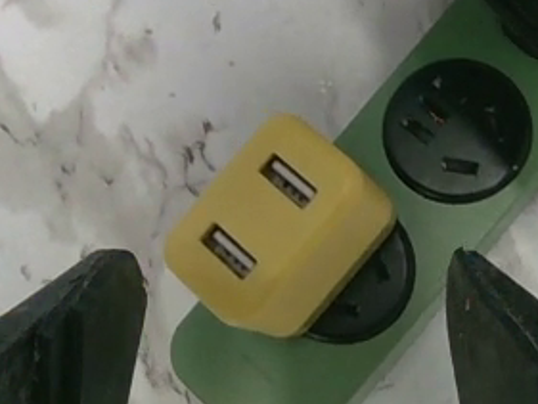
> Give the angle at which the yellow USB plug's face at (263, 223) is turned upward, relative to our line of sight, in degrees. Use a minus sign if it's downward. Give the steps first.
Normal (right, down, forward): (-0.16, -0.08, -0.98)
Result: 3
